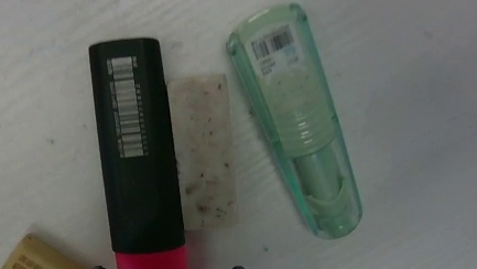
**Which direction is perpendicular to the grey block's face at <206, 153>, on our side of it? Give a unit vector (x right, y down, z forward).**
(0.11, 0.09, -0.99)

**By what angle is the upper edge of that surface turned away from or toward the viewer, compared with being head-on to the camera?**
toward by 8°

